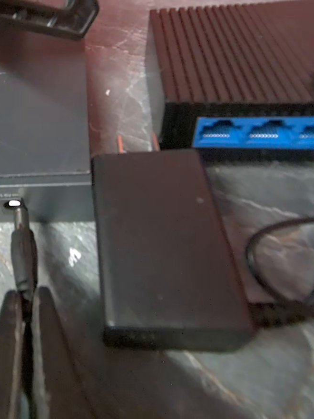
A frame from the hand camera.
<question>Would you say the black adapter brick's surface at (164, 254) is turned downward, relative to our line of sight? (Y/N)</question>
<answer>N</answer>
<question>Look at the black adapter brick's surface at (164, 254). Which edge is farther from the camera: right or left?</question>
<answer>Right</answer>
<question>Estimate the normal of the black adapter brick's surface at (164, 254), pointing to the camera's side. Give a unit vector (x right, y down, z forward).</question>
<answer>x=0.12, y=-0.48, z=-0.87</answer>
